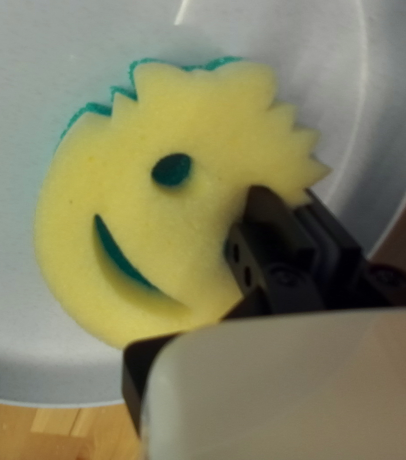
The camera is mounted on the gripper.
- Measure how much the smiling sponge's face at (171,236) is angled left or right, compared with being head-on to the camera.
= 12 degrees right
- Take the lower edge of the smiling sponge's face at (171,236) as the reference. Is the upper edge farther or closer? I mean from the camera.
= closer
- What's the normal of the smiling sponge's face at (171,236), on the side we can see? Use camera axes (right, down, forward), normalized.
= (0.24, 0.39, -0.89)
